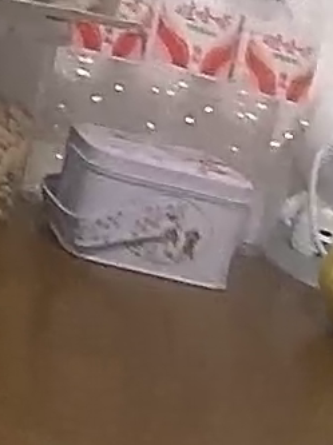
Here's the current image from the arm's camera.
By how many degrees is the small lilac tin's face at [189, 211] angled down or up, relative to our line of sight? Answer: down by 15°
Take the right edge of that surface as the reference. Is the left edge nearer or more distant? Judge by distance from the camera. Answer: nearer
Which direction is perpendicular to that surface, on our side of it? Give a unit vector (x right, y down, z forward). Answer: [0.32, 0.25, -0.91]
